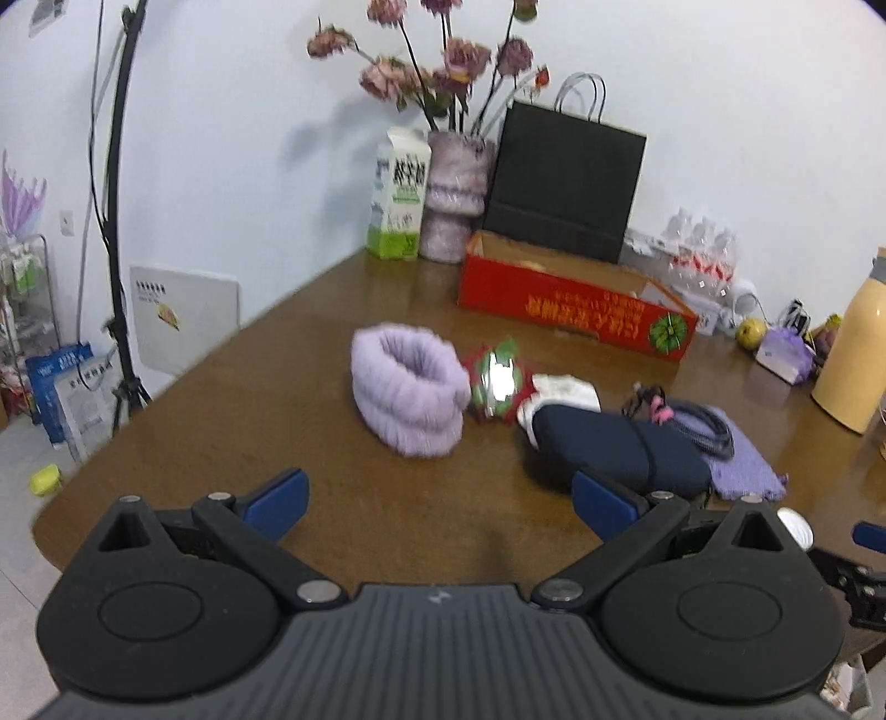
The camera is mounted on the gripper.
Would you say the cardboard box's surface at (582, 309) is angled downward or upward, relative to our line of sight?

down

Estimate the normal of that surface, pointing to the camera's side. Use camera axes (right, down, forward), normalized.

[-0.16, 0.44, -0.88]

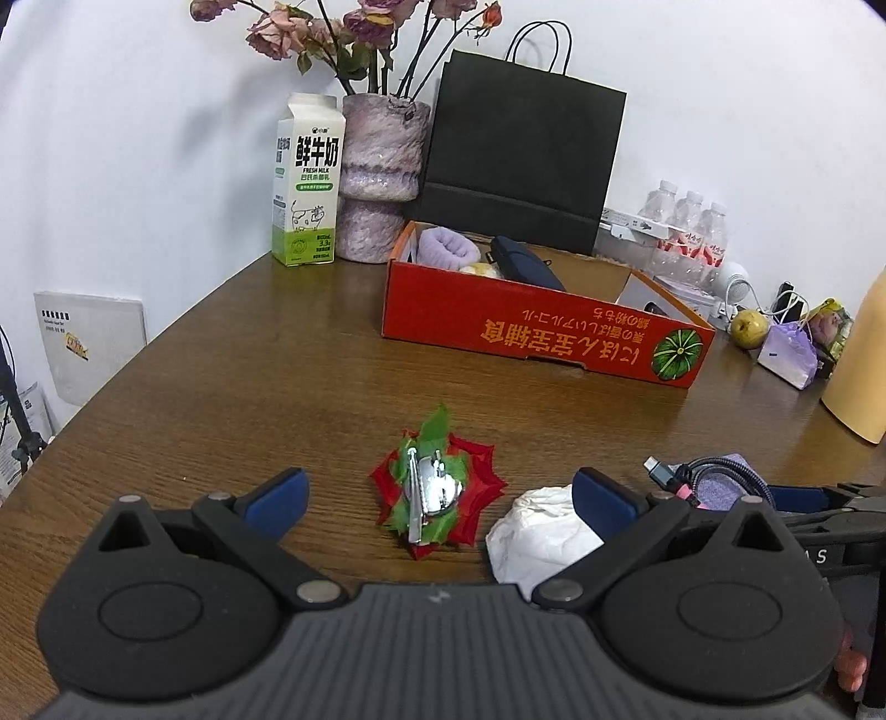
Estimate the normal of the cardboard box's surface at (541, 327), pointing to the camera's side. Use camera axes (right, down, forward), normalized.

[-0.02, 0.50, -0.87]

